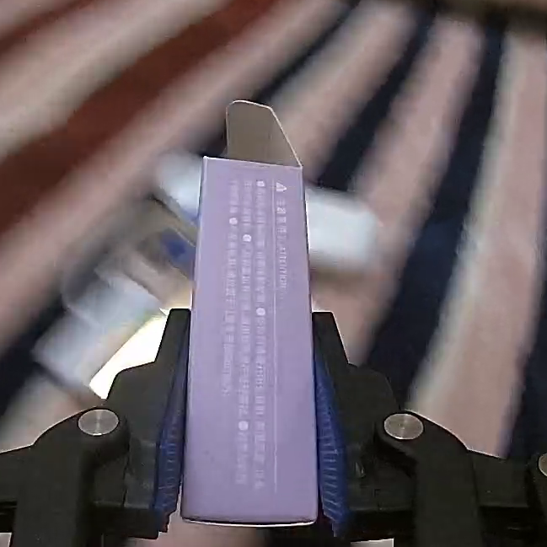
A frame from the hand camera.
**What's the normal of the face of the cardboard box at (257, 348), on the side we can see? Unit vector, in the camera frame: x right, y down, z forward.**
x=0.15, y=-0.49, z=-0.86

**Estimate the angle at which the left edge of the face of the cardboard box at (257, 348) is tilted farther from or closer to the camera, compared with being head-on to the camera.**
7 degrees closer

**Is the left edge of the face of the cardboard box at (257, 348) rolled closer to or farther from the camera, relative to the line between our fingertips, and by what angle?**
5 degrees closer

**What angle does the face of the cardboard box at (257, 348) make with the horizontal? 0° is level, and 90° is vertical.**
8 degrees

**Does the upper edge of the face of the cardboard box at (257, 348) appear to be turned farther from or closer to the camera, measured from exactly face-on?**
Farther

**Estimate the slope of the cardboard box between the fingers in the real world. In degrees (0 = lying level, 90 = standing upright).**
4 degrees

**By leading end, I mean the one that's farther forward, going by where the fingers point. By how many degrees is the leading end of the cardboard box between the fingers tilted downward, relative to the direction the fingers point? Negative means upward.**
-34

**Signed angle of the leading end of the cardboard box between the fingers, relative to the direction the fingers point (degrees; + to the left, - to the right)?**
-1

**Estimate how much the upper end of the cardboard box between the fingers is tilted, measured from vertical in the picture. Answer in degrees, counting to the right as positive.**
0

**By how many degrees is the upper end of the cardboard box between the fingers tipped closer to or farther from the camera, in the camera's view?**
33 degrees farther

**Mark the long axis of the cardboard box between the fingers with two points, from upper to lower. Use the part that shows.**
(250, 101) and (252, 525)

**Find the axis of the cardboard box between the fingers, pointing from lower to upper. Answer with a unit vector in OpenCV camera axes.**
x=-0.03, y=-0.85, z=0.53

